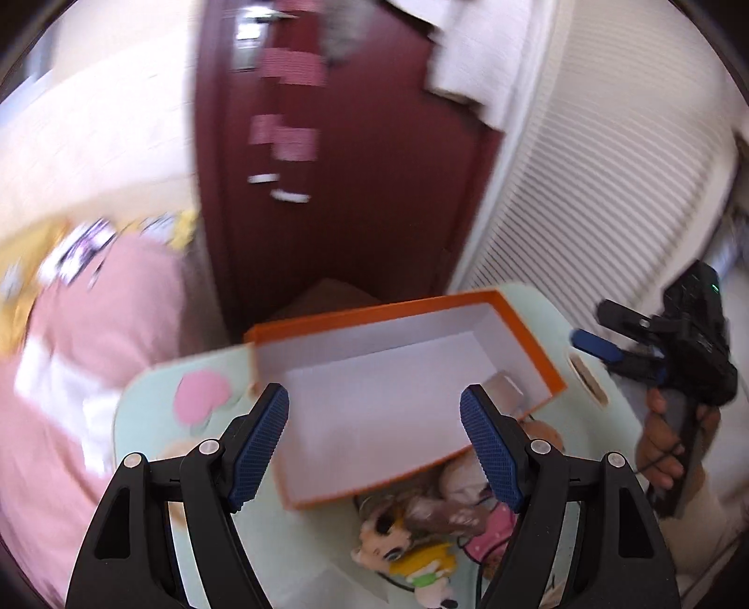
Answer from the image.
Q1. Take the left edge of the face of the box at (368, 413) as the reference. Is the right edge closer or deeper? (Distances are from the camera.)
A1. deeper

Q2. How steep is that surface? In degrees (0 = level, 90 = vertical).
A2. 0 deg

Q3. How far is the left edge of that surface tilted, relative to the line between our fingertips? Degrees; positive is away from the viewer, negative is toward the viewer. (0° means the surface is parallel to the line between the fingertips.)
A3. -9

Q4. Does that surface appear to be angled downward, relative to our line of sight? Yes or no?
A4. no

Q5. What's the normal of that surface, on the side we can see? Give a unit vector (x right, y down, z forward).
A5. [0.18, -0.70, -0.69]

